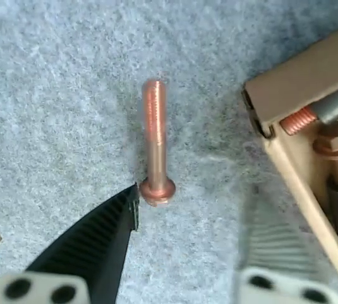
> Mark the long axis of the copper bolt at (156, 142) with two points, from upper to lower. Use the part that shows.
(154, 79) and (158, 205)
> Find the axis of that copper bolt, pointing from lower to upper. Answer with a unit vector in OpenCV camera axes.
[-0.02, -0.91, -0.42]
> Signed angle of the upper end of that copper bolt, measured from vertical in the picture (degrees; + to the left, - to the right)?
2
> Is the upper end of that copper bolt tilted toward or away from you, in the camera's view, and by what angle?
24° toward
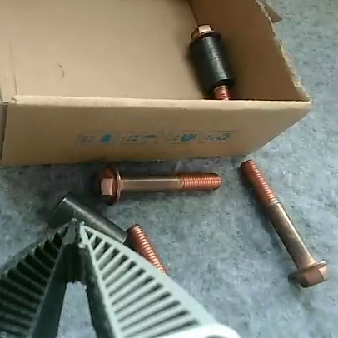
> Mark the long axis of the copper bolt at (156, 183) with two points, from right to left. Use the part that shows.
(220, 180) and (95, 186)
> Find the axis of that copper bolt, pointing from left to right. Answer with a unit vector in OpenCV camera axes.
[0.82, -0.02, 0.56]
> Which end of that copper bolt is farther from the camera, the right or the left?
right
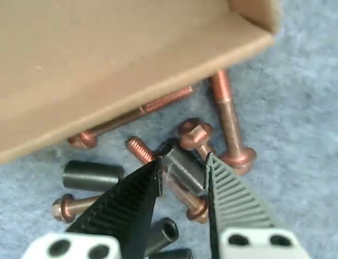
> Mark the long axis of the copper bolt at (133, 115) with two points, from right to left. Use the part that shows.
(192, 87) and (70, 145)
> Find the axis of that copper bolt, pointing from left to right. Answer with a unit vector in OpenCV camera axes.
[0.89, -0.40, -0.21]
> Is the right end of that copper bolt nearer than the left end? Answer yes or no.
yes
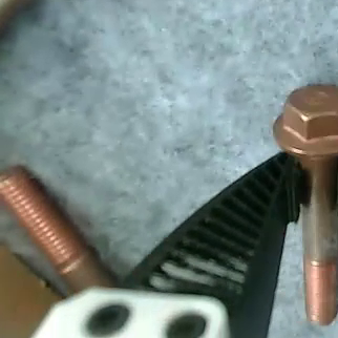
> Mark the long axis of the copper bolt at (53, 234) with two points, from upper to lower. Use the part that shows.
(5, 171) and (101, 296)
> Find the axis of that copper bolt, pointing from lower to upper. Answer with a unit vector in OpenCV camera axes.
[-0.51, -0.81, -0.30]
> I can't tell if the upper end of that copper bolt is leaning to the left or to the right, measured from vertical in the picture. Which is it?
left
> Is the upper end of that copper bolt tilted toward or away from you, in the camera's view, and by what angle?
17° toward
